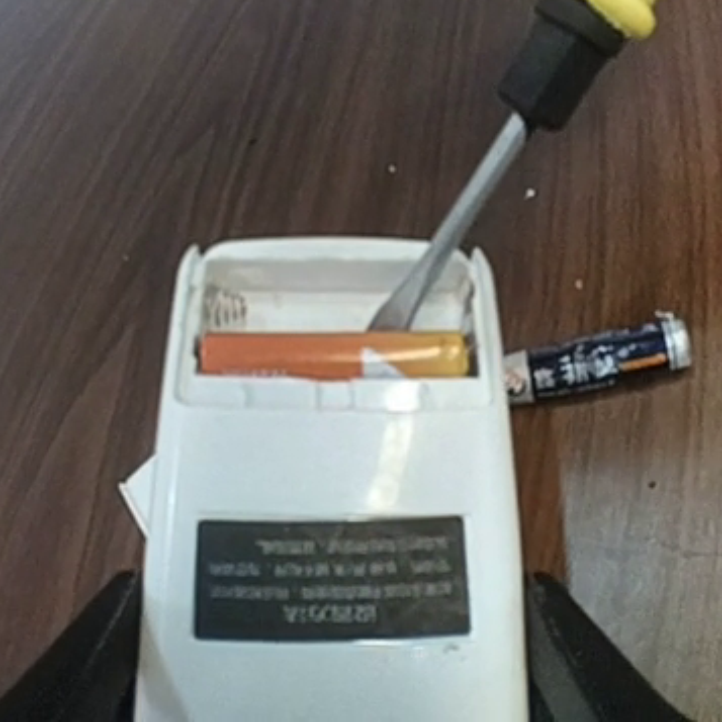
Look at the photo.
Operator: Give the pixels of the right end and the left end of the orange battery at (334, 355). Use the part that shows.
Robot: (468, 354) and (201, 354)
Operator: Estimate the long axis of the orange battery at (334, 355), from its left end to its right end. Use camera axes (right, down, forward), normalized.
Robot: [1.00, 0.00, 0.05]
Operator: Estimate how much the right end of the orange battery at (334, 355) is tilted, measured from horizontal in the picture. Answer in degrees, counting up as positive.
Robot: 0
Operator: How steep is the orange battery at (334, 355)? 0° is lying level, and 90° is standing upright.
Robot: 25 degrees
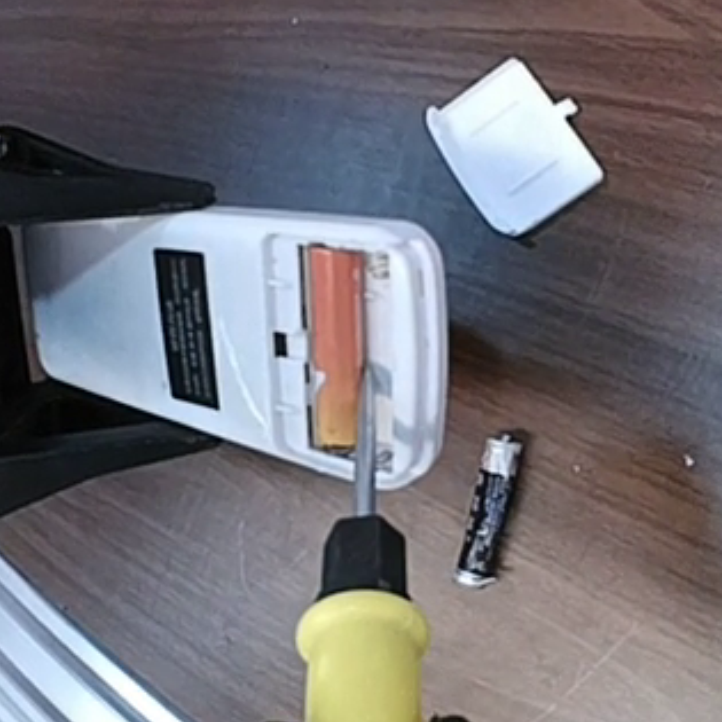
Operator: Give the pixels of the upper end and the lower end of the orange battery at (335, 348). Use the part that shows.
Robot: (333, 245) and (338, 450)
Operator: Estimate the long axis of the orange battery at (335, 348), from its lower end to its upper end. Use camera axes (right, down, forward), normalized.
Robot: [-0.01, -0.94, -0.34]
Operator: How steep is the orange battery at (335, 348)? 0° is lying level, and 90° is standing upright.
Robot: 24 degrees
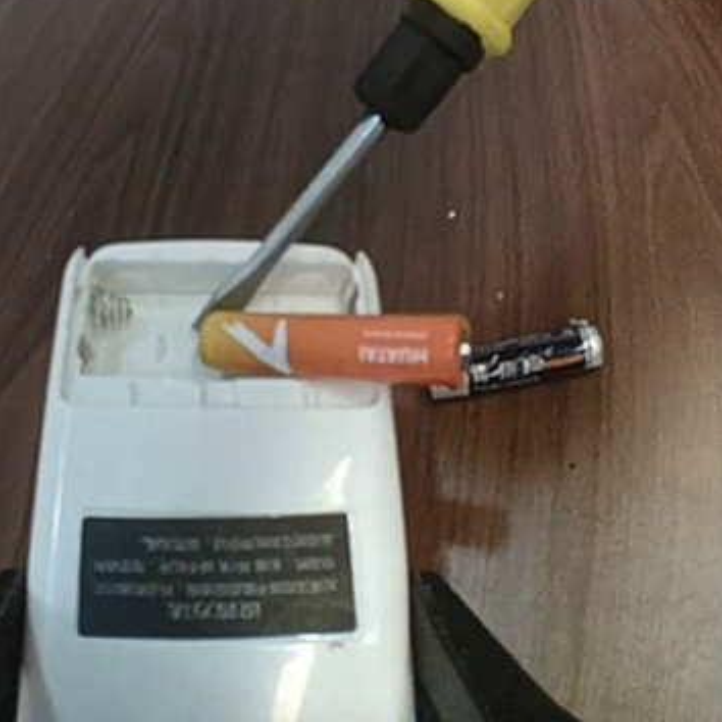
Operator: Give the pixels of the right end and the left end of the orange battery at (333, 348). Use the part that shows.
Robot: (467, 355) and (200, 338)
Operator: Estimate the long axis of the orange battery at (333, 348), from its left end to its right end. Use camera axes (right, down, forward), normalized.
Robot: [0.95, 0.07, -0.30]
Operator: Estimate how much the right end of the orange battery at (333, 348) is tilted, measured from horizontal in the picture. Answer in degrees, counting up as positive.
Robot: -4
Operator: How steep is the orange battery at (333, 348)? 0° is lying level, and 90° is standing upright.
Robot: 5 degrees
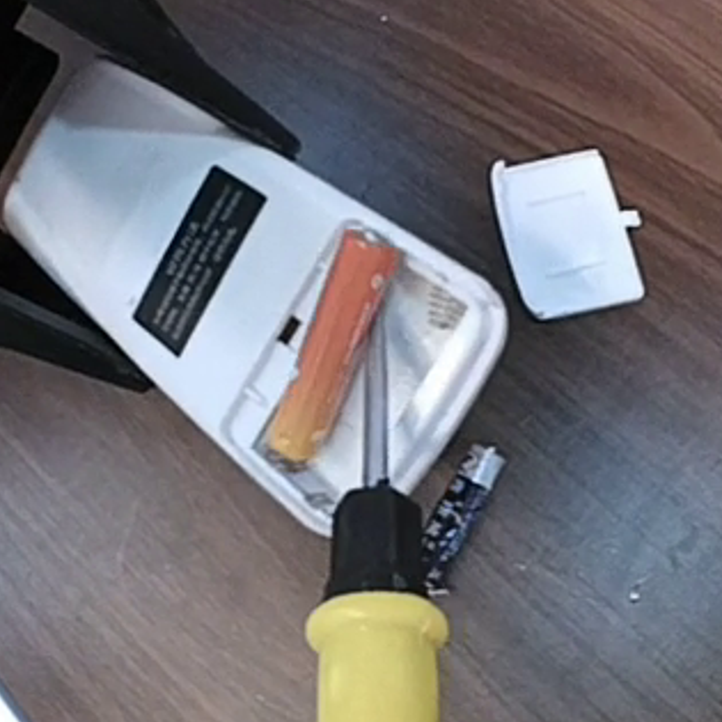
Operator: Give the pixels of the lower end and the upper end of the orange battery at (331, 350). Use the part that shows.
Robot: (290, 466) and (373, 234)
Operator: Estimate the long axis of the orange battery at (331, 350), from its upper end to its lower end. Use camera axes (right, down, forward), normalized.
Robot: [-0.34, 0.93, 0.14]
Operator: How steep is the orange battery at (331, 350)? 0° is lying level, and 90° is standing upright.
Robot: 19 degrees
